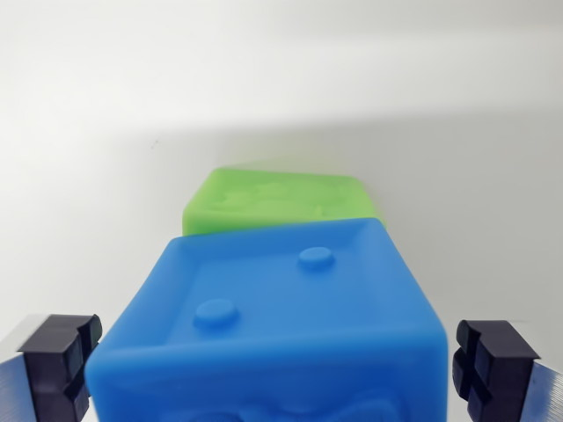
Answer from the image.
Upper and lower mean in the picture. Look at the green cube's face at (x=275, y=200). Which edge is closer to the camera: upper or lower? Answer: lower
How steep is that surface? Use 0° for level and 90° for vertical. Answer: 88°
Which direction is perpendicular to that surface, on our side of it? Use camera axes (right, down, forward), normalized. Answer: x=0.06, y=-0.95, z=-0.32
